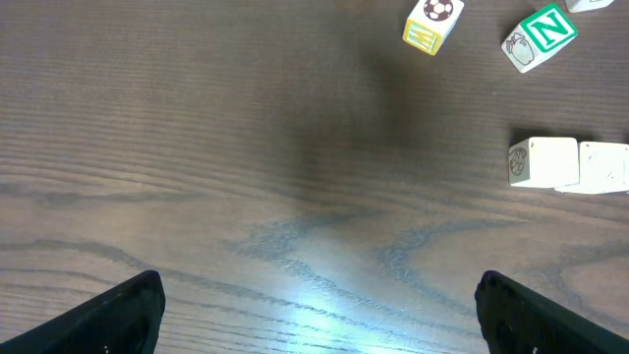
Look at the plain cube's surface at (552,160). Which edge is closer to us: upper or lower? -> the lower edge
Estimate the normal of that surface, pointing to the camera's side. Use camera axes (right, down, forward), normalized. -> [-0.13, -0.11, -0.98]
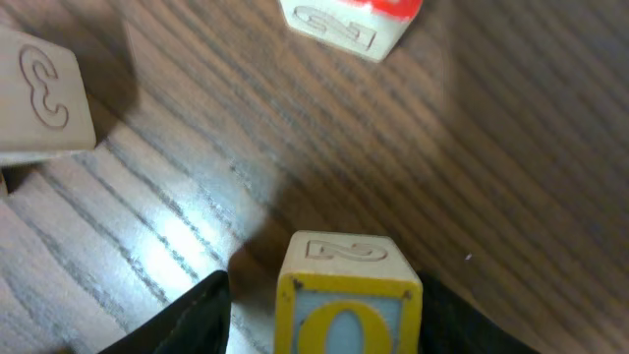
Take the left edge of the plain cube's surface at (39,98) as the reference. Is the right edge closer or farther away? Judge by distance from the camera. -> farther away
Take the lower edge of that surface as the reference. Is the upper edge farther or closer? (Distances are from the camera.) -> farther
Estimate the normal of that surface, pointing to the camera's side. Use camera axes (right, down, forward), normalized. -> [0.99, -0.15, -0.04]
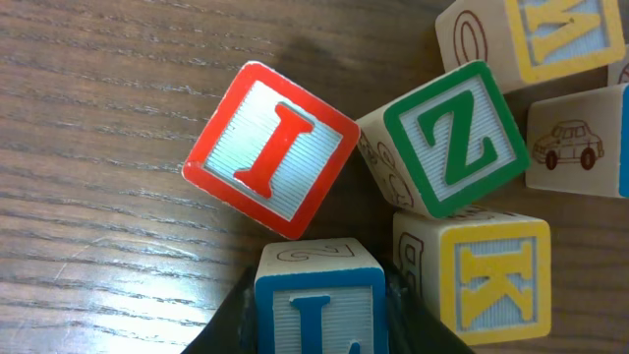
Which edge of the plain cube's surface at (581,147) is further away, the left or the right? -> the left edge
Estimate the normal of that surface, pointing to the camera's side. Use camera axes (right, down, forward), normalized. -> [-0.99, 0.01, -0.14]
